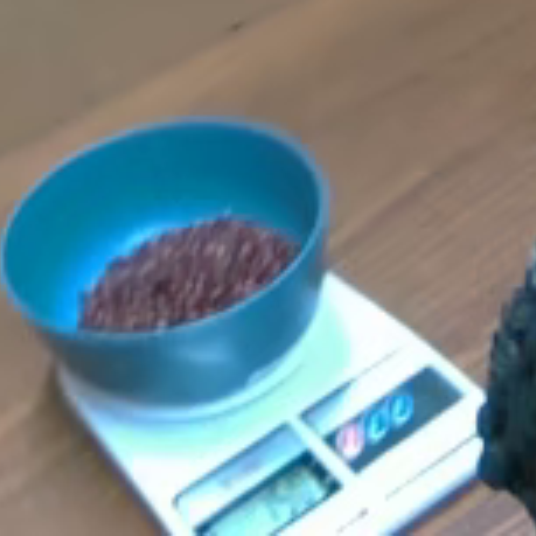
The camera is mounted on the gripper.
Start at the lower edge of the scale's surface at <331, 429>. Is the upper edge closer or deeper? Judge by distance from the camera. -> Deeper.
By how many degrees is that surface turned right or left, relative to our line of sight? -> Left by 8°.
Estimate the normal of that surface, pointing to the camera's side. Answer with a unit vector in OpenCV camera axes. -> x=-0.14, y=-0.69, z=-0.71
